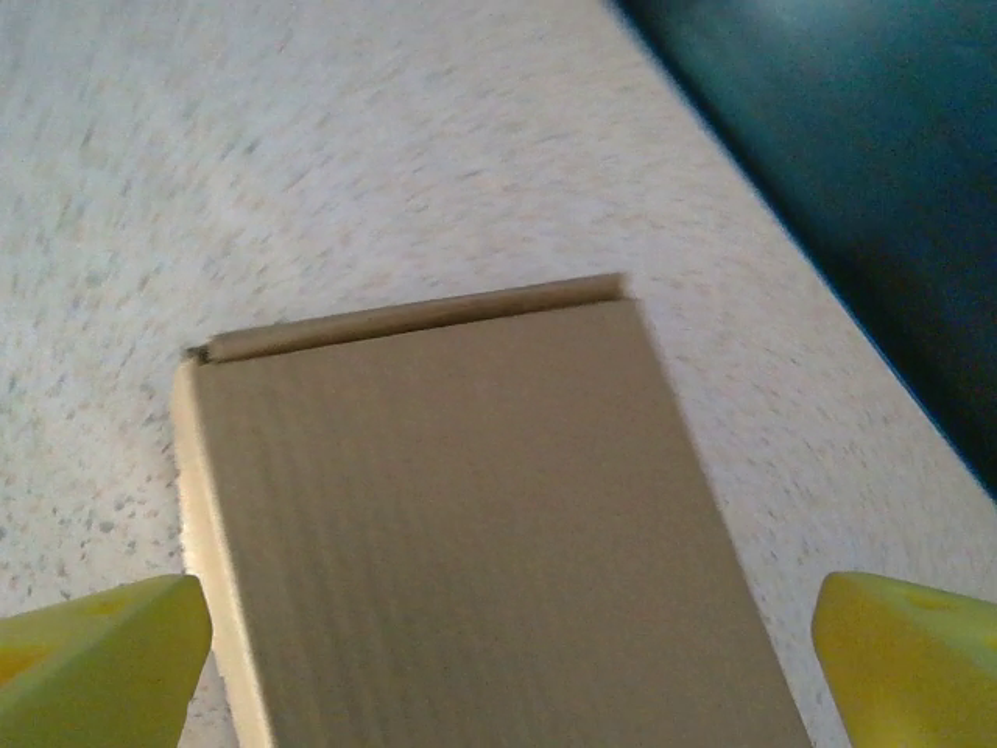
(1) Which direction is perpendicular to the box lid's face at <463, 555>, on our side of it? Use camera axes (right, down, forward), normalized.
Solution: (0.39, -0.35, -0.85)
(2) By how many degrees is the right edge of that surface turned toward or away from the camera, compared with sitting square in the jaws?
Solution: away by 24 deg
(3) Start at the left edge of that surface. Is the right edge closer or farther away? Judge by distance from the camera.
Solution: farther away
